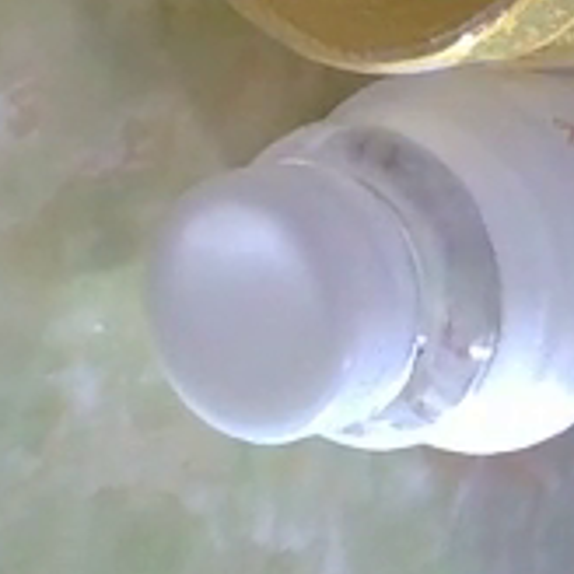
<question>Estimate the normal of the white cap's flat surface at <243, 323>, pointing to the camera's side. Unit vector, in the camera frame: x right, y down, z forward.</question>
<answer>x=-0.49, y=0.17, z=-0.86</answer>
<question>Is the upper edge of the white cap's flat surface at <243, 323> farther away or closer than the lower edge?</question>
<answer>Closer</answer>
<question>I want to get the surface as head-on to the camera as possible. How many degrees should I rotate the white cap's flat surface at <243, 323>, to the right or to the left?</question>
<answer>Turn it to the right by 31 deg</answer>
